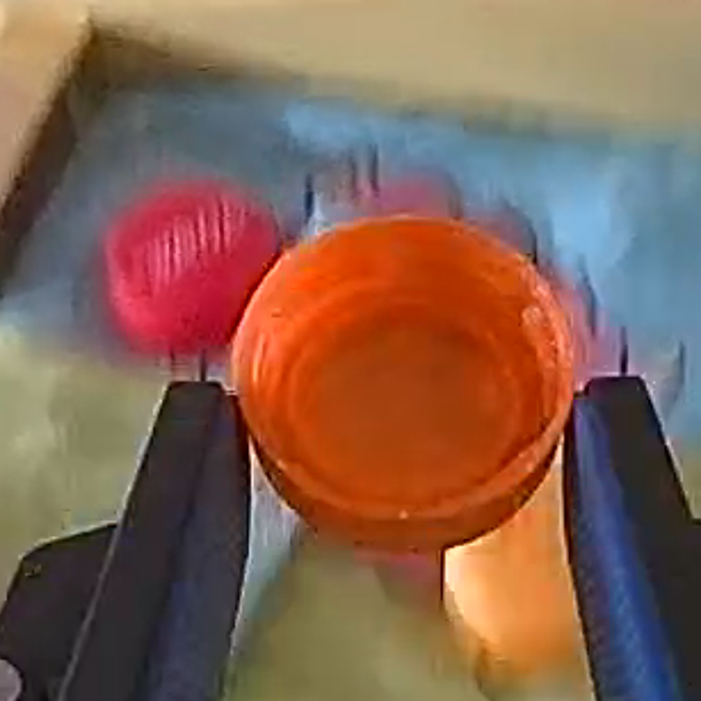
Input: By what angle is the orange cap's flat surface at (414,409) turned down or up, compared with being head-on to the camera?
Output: 16 degrees up
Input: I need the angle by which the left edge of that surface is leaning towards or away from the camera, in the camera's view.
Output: 2 degrees away from the camera
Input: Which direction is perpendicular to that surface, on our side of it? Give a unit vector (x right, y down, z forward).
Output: [-0.08, -0.32, -0.95]
